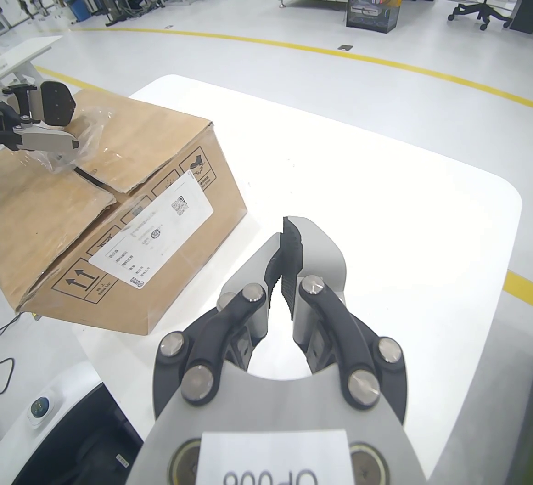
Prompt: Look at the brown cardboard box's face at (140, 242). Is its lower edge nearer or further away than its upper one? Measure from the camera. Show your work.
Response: Normal (right, down, forward): x=0.79, y=0.43, z=-0.43
Result: Further away

